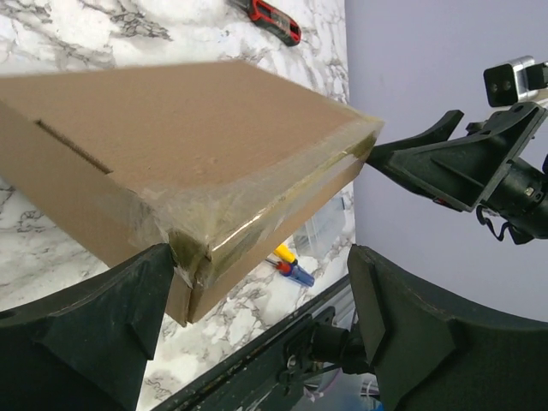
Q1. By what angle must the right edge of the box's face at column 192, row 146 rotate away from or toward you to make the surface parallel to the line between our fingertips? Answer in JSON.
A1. {"turn": "toward", "degrees": 13}

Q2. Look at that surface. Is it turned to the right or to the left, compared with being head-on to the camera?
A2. right

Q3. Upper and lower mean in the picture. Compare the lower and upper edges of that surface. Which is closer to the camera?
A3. the lower edge

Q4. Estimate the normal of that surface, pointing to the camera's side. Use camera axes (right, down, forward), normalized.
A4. [0.22, -0.78, -0.58]

